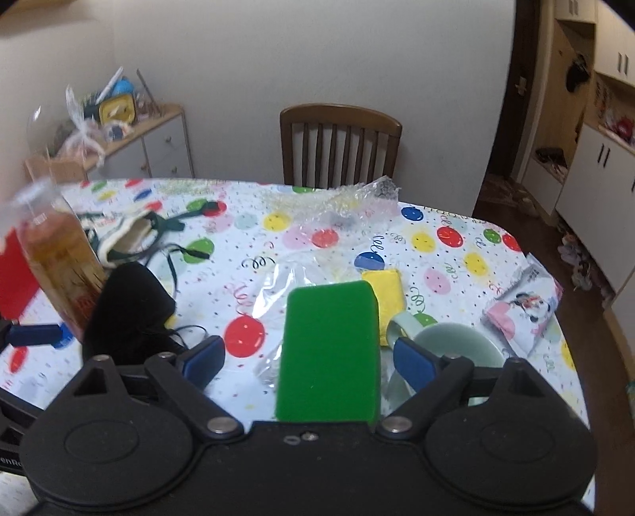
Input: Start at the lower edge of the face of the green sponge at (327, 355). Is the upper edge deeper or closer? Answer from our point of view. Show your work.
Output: Normal (right, down, forward): x=-0.32, y=-0.55, z=-0.77
Result: Deeper
